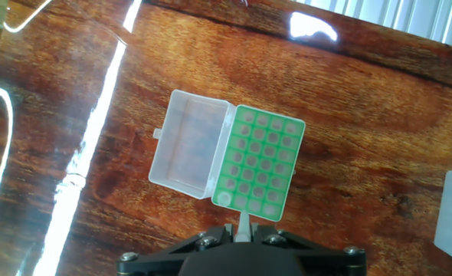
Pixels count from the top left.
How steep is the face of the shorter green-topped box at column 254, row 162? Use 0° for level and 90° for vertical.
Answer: 1°
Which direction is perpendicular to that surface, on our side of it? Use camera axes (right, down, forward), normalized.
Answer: (-0.07, -0.04, -1.00)
